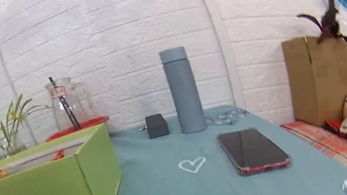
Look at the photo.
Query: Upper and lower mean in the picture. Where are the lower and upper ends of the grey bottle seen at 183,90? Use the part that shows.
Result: 195,131 and 169,49
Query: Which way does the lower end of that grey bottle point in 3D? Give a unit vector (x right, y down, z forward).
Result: [0.28, 0.96, 0.08]
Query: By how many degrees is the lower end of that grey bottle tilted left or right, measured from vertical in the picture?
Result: Right by 17 degrees.
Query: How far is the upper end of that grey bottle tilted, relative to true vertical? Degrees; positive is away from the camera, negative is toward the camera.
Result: 2
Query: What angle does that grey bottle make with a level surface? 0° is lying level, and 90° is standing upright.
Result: 88 degrees.
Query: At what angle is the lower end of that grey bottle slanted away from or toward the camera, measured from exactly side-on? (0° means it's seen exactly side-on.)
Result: Away from the camera by 4 degrees.
